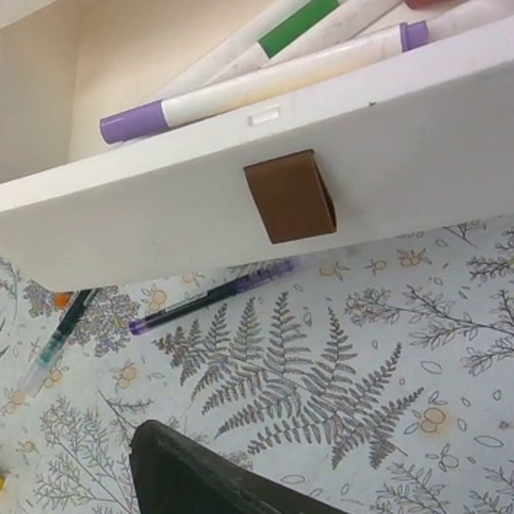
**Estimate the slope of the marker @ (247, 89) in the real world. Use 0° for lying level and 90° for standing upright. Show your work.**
Ends: right (427, 33); left (102, 135)
Axis, left to right (right, down, forward): (0.98, -0.18, -0.06)
Up: (-0.29, -0.48, -0.83)
Result: 8 degrees

